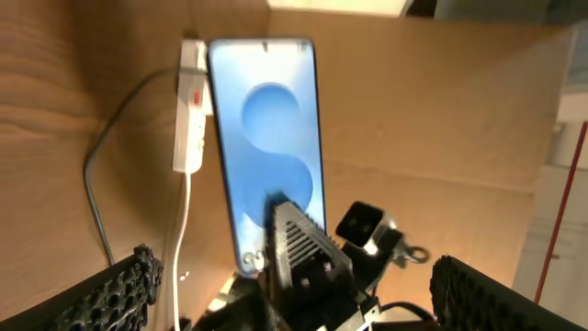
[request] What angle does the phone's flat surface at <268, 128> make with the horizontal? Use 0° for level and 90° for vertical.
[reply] 50 degrees.
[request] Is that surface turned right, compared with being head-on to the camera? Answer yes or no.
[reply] Yes.
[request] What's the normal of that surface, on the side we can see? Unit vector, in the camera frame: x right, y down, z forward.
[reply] (0.50, 0.20, -0.84)
